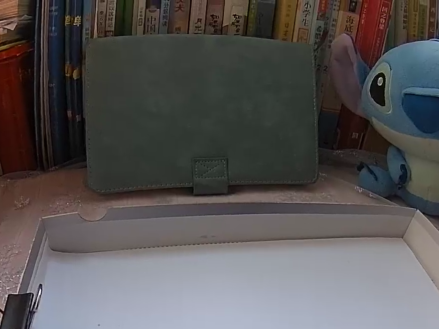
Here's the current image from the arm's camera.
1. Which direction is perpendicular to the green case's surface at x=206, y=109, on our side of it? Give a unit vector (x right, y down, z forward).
x=0.22, y=-0.06, z=-0.97
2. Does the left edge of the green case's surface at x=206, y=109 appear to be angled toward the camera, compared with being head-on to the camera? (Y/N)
Y
